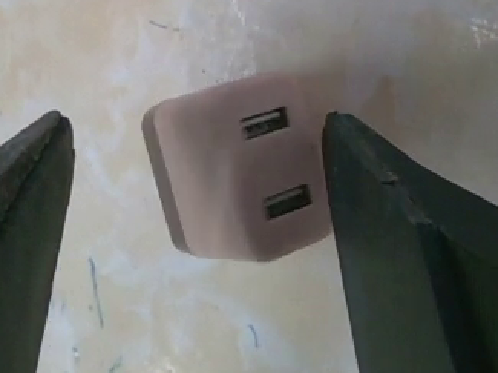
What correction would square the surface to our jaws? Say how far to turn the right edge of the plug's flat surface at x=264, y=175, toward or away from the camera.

Turn it toward the camera by 20 degrees.

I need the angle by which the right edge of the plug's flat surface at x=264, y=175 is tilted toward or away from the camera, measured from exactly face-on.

Away by 24 degrees.

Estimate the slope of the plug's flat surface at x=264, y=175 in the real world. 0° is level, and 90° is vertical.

58 degrees.

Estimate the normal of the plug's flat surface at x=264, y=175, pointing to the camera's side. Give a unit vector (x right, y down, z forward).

[0.38, 0.06, -0.92]

